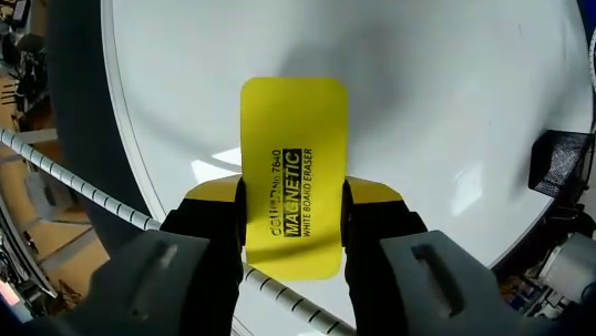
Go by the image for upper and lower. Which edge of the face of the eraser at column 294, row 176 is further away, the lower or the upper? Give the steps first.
Normal (right, down, forward): [0.03, 0.24, -0.97]
Result: lower
